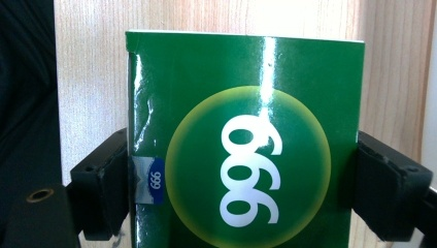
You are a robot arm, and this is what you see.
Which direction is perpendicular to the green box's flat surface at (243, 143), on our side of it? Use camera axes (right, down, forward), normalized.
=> x=0.06, y=0.09, z=-0.99
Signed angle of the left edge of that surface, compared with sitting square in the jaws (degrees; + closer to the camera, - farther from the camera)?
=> 3
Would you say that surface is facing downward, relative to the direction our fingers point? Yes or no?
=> no
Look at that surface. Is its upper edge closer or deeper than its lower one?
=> closer
